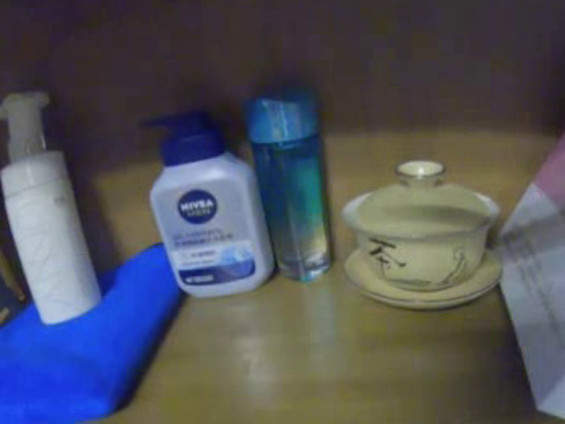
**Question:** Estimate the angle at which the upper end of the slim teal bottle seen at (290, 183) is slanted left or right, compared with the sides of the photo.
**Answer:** Left by 8 deg

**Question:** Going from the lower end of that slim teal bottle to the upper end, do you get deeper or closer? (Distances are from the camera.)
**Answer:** Closer

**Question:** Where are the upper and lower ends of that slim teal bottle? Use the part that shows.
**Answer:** (278, 88) and (306, 280)

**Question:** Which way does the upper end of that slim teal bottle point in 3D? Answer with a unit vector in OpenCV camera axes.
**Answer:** x=-0.15, y=-0.90, z=-0.41

